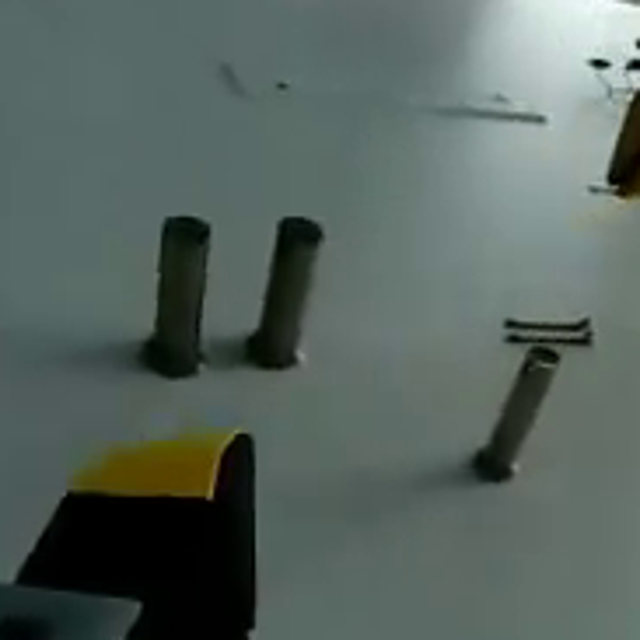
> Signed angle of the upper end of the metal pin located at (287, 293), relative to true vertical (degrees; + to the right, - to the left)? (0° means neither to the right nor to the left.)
0
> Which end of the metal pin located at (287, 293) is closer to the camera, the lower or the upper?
The upper end.
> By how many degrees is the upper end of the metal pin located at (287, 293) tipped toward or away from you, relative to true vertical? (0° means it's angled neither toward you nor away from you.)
2 deg away from me.
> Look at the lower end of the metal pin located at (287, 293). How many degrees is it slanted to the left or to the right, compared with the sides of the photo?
12 deg to the left.
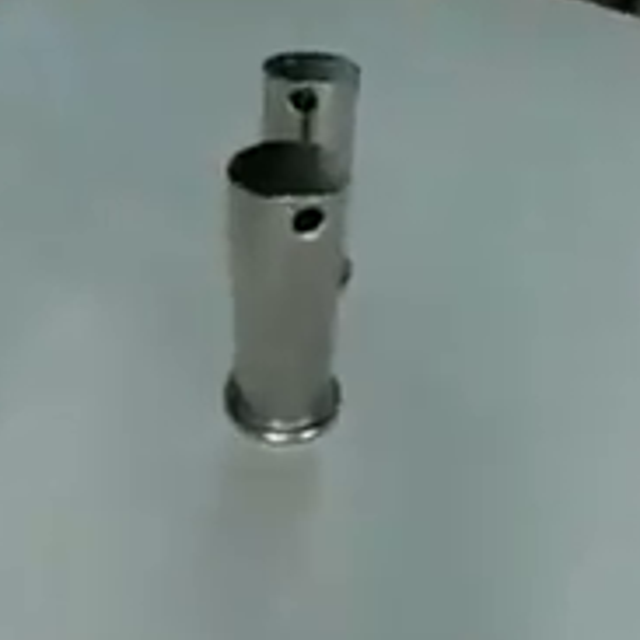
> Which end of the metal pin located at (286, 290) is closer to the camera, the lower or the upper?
The upper end.
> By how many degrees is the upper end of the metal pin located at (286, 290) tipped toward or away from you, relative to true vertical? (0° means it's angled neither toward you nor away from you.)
0 deg.
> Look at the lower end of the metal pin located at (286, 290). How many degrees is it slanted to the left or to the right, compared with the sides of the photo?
3 deg to the left.
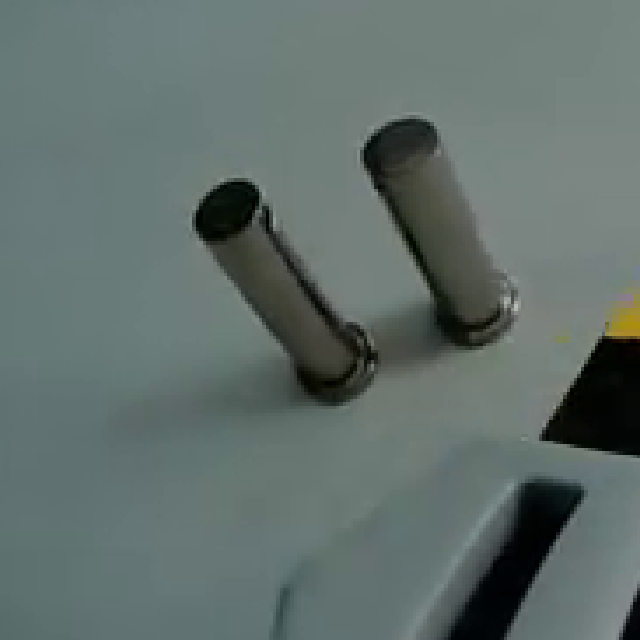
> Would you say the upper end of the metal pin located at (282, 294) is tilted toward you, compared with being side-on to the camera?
Yes.
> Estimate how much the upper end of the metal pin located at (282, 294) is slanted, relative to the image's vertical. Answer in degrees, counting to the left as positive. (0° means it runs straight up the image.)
36
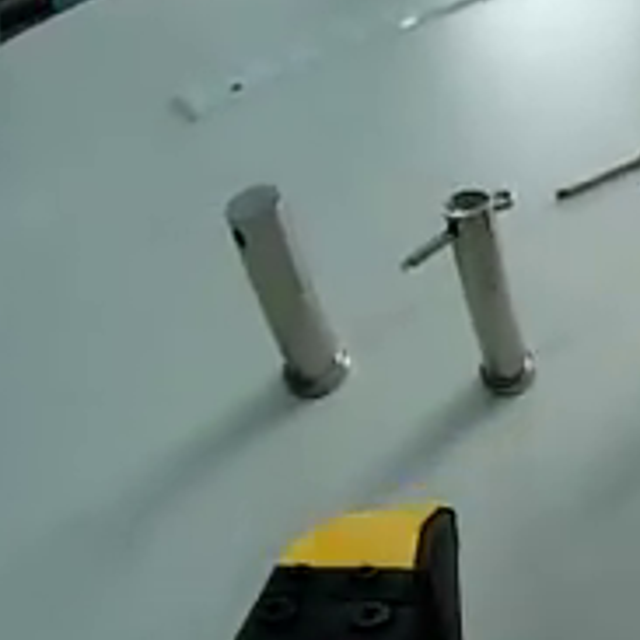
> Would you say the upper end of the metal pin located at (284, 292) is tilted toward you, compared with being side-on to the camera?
Yes.
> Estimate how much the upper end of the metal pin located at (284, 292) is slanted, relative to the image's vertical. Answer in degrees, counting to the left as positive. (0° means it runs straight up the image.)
23
